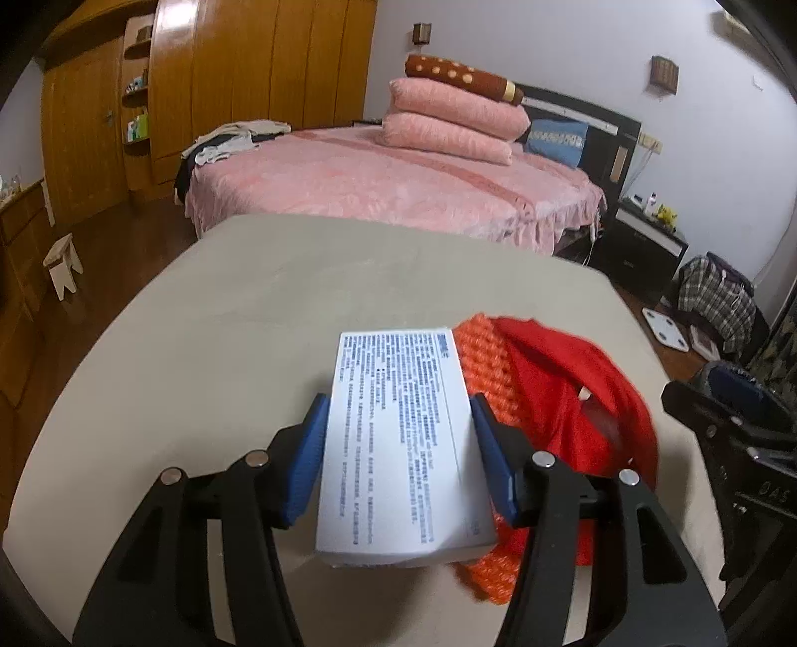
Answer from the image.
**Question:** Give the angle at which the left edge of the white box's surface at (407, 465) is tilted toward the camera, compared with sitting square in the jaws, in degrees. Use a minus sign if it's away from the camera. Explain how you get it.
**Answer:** Normal (right, down, forward): (-0.05, -0.80, -0.60)
Line between the fingertips: (1.00, 0.01, 0.01)
Result: -4

